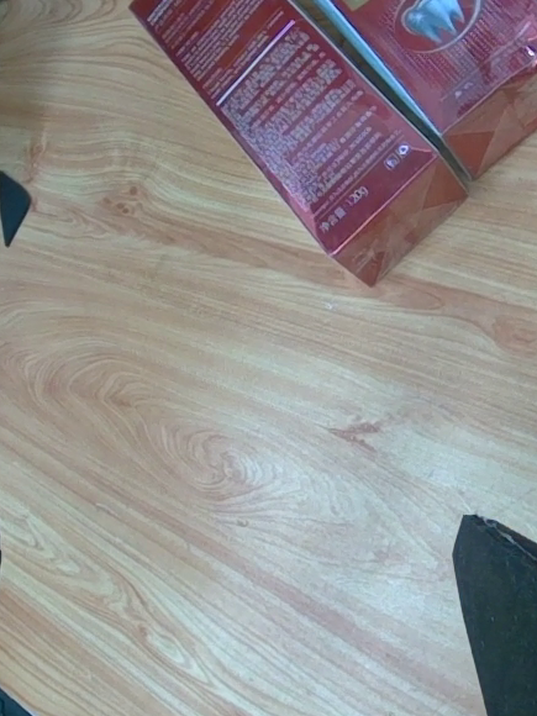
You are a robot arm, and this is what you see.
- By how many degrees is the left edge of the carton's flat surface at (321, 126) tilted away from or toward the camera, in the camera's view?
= Away by 31 deg.
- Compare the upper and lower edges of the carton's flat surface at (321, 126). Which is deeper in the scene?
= Upper.
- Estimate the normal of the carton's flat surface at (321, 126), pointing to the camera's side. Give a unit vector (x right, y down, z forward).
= (-0.50, -0.24, -0.83)
